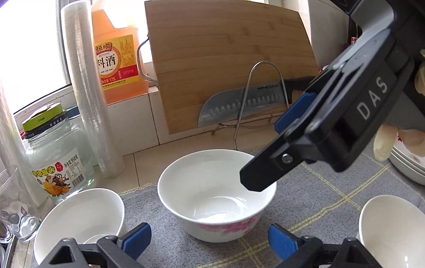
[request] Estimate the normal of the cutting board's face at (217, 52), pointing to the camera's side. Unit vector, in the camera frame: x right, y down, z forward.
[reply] [0.33, -0.05, -0.94]
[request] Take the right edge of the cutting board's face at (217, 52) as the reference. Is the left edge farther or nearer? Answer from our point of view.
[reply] Nearer
